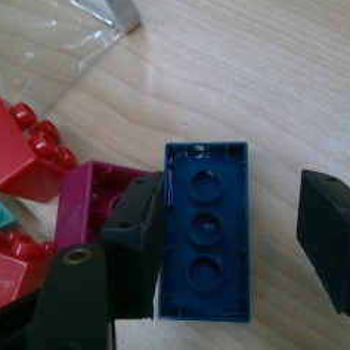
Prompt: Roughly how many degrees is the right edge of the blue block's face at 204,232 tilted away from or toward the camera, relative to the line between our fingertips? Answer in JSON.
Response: {"direction": "toward", "degrees": 4}

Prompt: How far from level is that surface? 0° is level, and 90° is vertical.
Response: 2°.

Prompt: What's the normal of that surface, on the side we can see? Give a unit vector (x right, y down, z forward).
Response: [-0.15, -0.24, -0.96]

